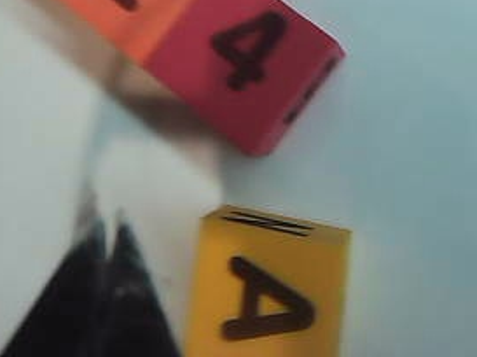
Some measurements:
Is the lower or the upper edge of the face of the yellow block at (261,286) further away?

the lower edge

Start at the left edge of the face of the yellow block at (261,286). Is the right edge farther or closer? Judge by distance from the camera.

closer

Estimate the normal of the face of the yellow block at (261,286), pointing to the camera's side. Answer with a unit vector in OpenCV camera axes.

(-0.17, 0.08, -0.98)

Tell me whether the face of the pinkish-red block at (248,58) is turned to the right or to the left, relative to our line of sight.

to the left

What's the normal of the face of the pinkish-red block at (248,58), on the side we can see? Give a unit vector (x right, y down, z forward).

(-0.17, 0.10, -0.98)

